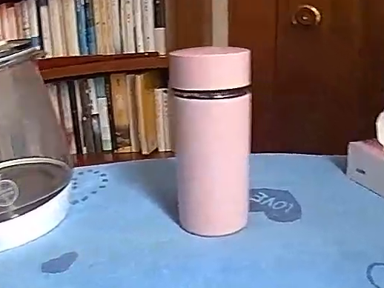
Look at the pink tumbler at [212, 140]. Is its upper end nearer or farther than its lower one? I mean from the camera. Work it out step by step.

Ends: upper [210, 47]; lower [215, 235]
Axis, lower to upper (right, down, forward): (-0.05, -0.95, -0.30)
Result: nearer

